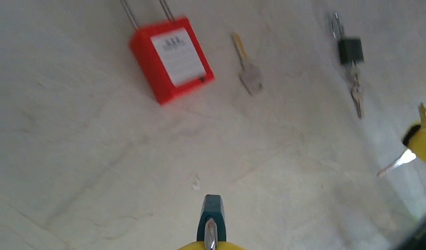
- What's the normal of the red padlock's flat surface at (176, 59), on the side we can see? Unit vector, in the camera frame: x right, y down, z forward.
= [0.54, -0.16, -0.82]
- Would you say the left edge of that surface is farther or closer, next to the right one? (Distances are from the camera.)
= Closer.
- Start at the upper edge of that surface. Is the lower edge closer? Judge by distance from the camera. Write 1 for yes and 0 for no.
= 1
